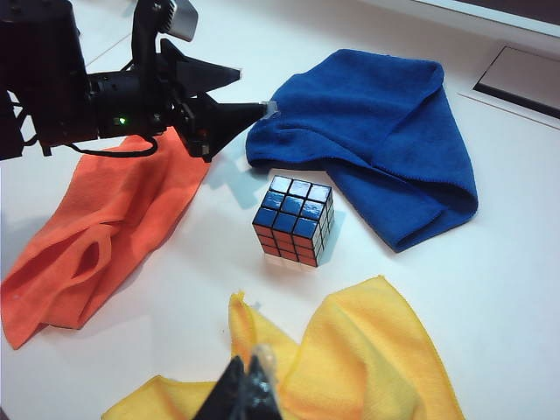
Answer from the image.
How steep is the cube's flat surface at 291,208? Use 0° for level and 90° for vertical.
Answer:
1°
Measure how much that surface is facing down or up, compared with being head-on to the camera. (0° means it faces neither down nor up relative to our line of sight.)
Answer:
33° up
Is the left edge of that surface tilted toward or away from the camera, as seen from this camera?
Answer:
away
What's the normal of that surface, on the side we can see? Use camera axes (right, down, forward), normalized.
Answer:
x=-0.15, y=-0.54, z=-0.83
